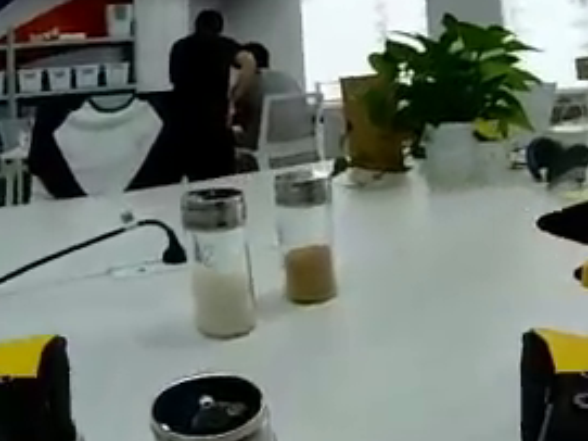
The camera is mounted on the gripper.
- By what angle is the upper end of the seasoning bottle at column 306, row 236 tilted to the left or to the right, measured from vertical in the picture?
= Left by 5 degrees
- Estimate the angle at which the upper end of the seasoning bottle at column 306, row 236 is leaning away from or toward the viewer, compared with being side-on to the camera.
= Toward by 18 degrees
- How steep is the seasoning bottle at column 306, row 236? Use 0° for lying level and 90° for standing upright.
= 89 degrees
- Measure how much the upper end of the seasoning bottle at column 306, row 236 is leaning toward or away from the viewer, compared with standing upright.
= Toward by 1 degree
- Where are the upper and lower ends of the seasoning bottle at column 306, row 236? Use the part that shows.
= column 300, row 170 and column 311, row 303
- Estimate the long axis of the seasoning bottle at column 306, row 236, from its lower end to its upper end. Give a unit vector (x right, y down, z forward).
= x=-0.08, y=-0.96, z=-0.27
